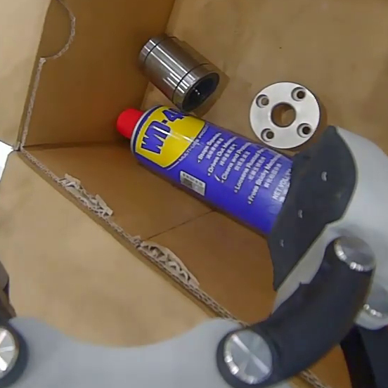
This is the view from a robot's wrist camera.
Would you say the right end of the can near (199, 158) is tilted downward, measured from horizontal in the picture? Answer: Yes.
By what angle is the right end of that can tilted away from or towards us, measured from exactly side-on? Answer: Towards by 25°.
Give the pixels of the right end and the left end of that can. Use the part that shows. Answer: (284, 205) and (121, 114)
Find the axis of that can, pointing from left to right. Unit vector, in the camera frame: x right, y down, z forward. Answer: [0.79, 0.49, -0.37]
